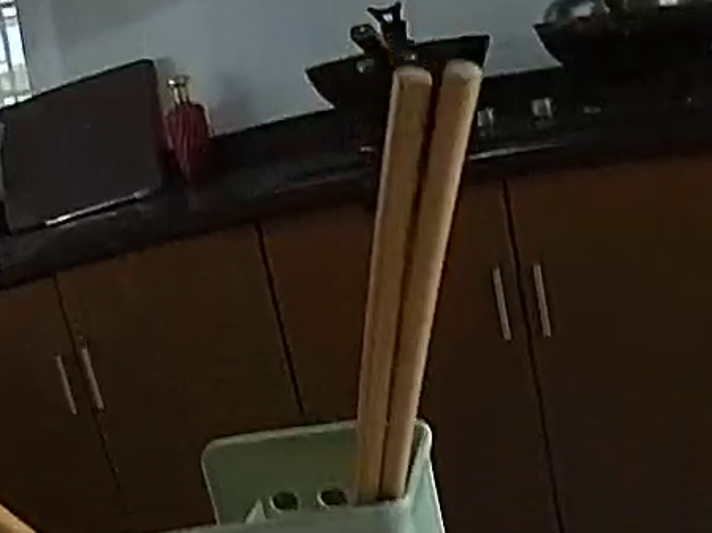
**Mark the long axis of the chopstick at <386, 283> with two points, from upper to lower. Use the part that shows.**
<416, 66> and <363, 502>

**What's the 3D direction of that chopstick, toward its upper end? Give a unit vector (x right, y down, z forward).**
(0.07, -0.84, -0.53)

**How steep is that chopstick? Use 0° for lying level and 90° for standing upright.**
62°.

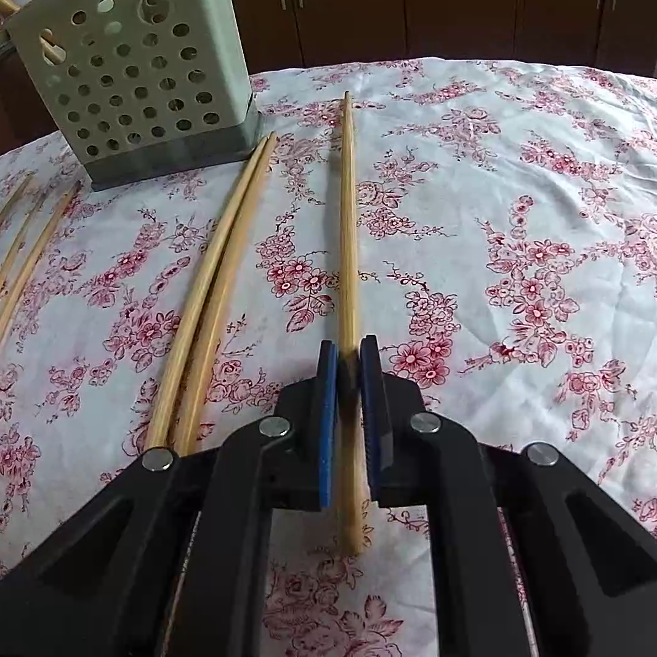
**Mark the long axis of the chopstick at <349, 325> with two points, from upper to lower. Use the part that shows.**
<347, 92> and <350, 555>

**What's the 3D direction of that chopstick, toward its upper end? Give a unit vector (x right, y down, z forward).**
(0.02, -0.88, 0.48)

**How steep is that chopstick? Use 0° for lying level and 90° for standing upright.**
1°.

